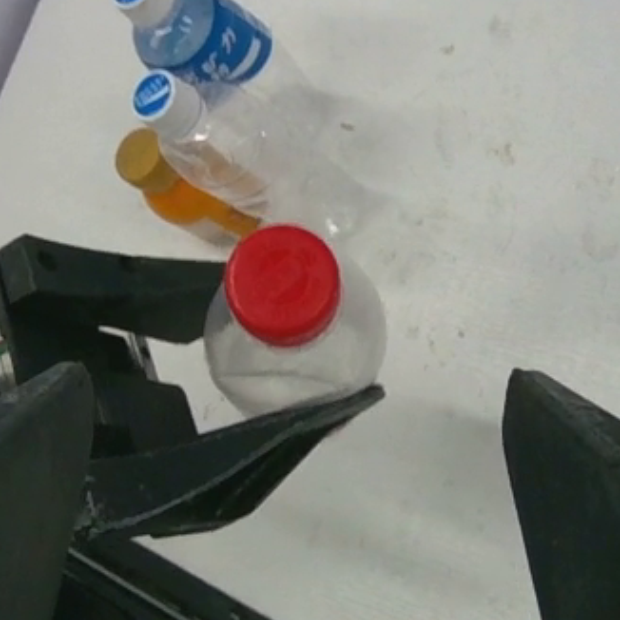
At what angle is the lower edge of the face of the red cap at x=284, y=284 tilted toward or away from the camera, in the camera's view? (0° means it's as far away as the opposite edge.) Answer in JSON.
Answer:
{"direction": "toward", "degrees": 13}
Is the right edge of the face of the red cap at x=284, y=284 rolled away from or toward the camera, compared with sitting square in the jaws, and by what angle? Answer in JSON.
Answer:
{"direction": "toward", "degrees": 2}
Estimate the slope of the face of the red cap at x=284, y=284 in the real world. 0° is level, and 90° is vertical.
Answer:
25°
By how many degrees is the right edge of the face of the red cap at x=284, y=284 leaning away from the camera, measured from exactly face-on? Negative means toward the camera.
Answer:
-3
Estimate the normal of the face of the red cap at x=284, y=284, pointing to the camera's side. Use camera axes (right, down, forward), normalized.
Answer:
x=-0.03, y=-0.19, z=-0.98
